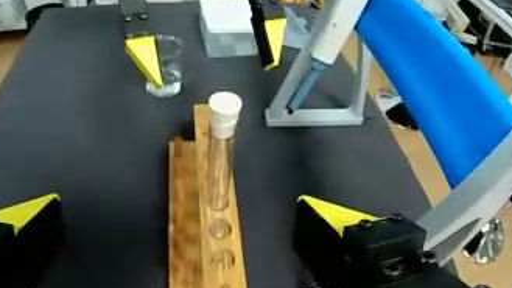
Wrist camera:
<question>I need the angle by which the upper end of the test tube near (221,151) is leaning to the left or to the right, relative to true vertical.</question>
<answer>to the left by 2°</answer>
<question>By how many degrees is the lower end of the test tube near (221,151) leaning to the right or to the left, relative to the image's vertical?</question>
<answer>to the left by 4°</answer>
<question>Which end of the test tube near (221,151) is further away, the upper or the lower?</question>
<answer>the lower end</answer>
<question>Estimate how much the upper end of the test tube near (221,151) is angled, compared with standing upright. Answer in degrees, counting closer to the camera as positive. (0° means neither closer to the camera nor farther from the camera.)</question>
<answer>-1</answer>
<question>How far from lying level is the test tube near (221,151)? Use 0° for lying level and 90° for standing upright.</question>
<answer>87°</answer>
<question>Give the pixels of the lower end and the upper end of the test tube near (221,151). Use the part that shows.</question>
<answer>(215,210) and (225,92)</answer>
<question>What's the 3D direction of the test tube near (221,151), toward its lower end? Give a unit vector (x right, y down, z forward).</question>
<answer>x=-0.12, y=0.66, z=0.74</answer>
